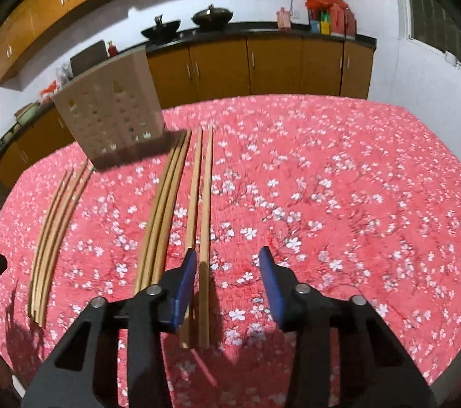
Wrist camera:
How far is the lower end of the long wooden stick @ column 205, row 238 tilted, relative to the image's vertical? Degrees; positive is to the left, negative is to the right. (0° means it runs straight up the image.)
2
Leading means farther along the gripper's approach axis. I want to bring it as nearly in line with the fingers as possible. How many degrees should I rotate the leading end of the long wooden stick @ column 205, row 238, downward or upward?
turn it down by 37 deg
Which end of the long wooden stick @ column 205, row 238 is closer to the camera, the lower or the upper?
lower
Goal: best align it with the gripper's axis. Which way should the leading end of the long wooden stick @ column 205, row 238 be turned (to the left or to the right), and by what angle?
turn it right by 3 deg
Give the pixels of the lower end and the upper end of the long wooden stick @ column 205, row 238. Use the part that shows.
column 204, row 348 and column 211, row 126
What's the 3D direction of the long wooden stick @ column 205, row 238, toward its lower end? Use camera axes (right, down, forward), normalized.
[0.04, 0.78, -0.62]
